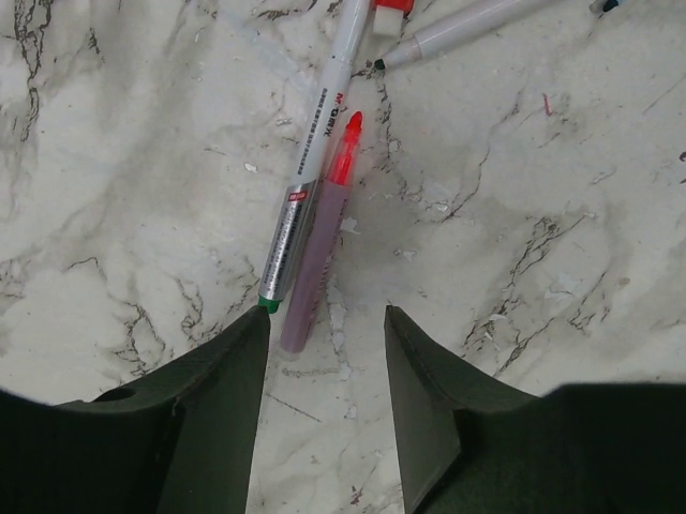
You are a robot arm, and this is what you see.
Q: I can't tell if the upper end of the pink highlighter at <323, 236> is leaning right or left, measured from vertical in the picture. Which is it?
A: right
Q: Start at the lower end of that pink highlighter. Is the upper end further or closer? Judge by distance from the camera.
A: closer
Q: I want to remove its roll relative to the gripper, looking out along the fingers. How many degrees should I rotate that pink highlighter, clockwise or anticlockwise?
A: turn it 19 deg anticlockwise
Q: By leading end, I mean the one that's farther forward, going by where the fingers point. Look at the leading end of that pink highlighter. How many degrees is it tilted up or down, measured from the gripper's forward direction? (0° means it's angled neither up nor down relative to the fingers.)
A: 58 deg up
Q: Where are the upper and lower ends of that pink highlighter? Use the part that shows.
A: <358, 111> and <288, 358>
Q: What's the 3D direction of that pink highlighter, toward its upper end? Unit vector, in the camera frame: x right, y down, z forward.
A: x=0.28, y=-0.92, z=-0.29
